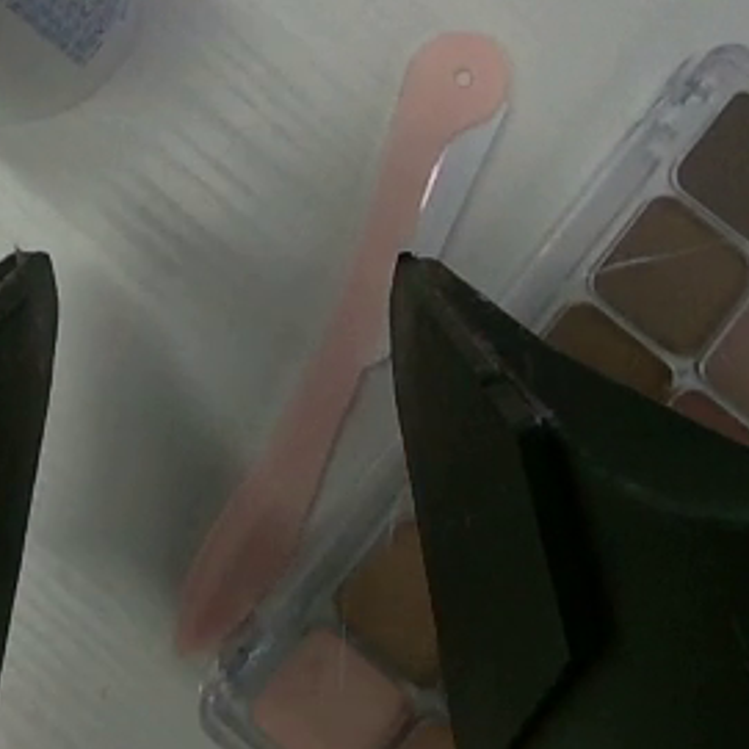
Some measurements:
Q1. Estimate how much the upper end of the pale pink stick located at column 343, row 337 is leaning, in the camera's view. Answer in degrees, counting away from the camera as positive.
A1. -4

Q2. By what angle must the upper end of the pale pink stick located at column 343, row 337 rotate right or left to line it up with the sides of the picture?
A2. Turn it 23° left

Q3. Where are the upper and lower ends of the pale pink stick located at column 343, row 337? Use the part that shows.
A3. column 470, row 31 and column 206, row 664

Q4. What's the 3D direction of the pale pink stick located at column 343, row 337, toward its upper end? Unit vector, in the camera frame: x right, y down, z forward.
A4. x=0.39, y=-0.92, z=-0.08

